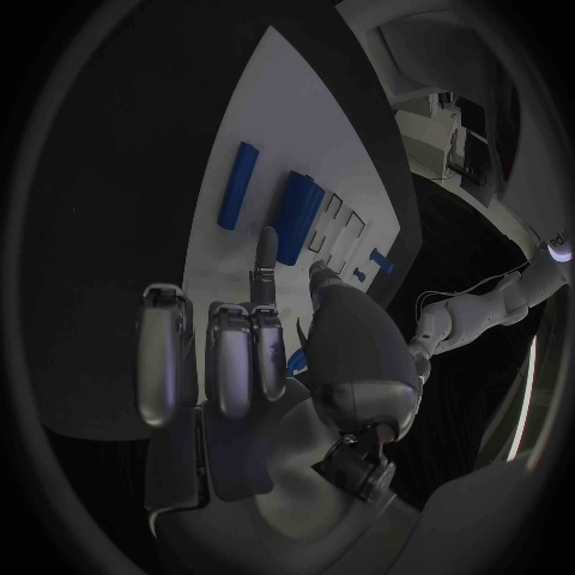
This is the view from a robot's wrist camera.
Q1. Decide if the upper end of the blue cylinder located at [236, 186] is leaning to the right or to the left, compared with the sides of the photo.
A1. To the right.

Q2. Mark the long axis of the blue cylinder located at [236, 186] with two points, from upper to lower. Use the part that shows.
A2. [250, 145] and [225, 228]

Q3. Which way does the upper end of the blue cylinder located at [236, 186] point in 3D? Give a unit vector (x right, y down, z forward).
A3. (0.42, -0.81, -0.40)

